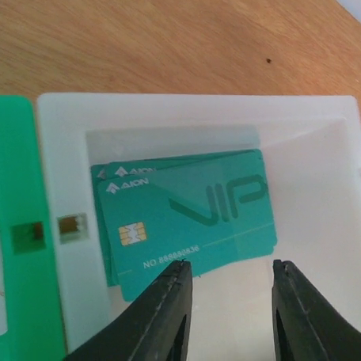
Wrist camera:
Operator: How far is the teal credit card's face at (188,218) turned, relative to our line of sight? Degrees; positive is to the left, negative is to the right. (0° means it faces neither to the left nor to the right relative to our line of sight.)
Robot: -21
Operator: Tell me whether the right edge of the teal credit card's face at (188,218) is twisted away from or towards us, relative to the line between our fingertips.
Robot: away
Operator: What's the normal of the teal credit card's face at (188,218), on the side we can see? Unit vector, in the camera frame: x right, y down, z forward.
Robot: (0.33, -0.11, -0.94)
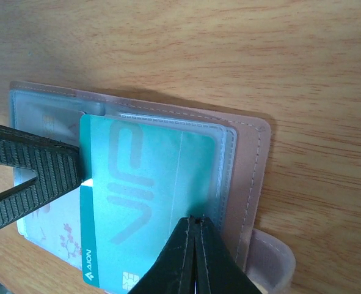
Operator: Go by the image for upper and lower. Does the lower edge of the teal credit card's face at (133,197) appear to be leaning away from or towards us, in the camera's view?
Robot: away
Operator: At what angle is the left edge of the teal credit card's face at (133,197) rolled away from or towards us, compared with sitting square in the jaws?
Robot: 19 deg away
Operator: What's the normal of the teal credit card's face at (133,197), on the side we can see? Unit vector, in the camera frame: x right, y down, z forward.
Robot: (-0.38, 0.20, -0.90)
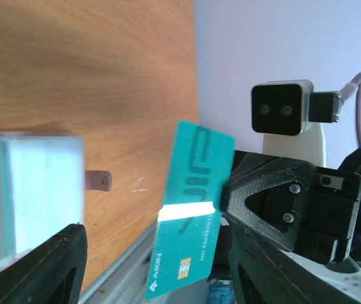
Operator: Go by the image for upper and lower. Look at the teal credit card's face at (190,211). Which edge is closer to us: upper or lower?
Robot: upper
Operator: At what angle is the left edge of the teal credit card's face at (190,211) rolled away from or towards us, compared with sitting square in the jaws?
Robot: 39 deg towards
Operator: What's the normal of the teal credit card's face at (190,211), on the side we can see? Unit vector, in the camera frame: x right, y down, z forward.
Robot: (0.69, 0.13, -0.71)
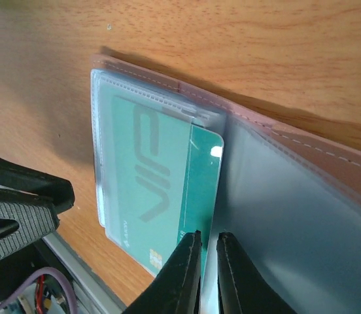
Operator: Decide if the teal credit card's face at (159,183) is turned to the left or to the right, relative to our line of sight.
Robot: left
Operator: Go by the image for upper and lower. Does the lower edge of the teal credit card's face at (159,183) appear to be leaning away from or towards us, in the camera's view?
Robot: away
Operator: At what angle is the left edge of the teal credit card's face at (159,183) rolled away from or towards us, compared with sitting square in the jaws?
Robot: 36 deg away
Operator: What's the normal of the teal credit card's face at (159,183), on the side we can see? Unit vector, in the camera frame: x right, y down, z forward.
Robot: (-0.67, 0.31, -0.67)
